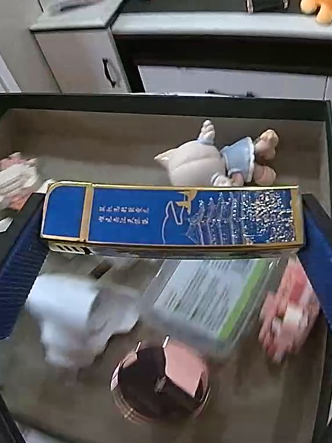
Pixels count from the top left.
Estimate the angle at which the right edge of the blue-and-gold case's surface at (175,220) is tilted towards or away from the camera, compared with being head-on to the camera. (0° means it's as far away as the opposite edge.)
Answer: Away by 1°.
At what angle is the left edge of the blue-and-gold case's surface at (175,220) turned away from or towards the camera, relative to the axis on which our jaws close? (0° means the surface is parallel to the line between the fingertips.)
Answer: 0°.
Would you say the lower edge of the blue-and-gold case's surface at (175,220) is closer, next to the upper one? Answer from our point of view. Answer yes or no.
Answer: Yes.
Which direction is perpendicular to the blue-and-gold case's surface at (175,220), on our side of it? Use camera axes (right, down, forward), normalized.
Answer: [0.00, -0.31, -0.95]
